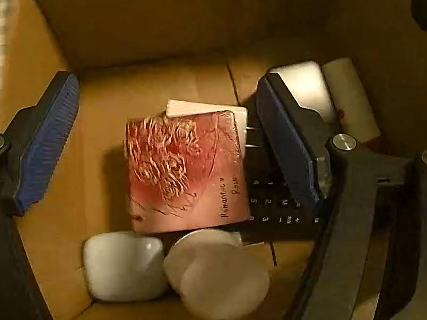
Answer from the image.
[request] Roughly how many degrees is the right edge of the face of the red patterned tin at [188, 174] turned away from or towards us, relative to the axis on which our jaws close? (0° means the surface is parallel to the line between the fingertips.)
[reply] Towards by 6 degrees
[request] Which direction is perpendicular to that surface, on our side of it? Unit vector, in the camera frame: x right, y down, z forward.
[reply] (0.05, -0.03, -1.00)
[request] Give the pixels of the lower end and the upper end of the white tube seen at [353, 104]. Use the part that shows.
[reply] [372, 150] and [332, 59]
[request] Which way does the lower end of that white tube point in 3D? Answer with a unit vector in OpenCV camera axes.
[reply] (0.26, 0.95, -0.16)
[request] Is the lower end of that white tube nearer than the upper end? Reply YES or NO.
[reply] YES
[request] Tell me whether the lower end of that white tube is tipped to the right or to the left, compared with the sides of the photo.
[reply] Right
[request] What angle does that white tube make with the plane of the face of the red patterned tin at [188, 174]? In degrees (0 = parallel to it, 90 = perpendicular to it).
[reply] 8 degrees
